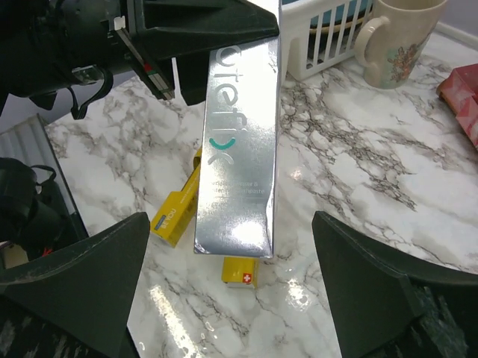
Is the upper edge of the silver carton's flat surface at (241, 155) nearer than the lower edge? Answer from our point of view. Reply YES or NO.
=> NO
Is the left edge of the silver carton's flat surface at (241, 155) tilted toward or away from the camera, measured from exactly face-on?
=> away
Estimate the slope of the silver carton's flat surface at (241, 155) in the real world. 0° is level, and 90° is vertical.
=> 18 degrees
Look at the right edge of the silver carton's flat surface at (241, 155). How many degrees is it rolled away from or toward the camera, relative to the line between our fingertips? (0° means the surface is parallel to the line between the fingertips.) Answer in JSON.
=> {"direction": "toward", "degrees": 9}
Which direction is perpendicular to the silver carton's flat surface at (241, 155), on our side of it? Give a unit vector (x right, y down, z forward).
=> (-0.17, -0.25, -0.95)
